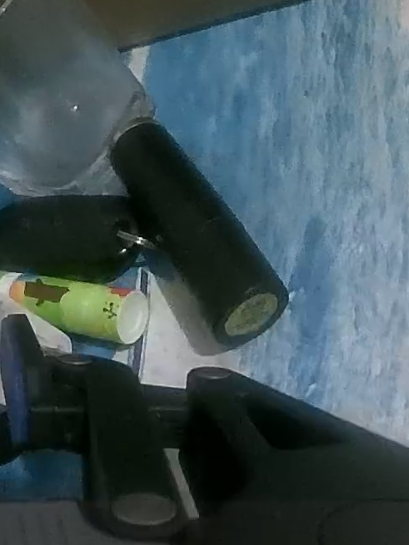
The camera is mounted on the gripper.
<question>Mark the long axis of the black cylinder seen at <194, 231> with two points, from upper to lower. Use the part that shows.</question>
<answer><126, 128> and <257, 335></answer>
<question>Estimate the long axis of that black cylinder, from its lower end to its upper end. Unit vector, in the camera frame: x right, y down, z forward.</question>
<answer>[-0.44, -0.71, 0.56]</answer>
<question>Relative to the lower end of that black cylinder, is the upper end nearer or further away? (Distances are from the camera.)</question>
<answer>Further away</answer>
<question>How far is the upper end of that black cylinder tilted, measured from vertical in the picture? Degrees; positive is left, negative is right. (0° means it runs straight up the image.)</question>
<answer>32</answer>
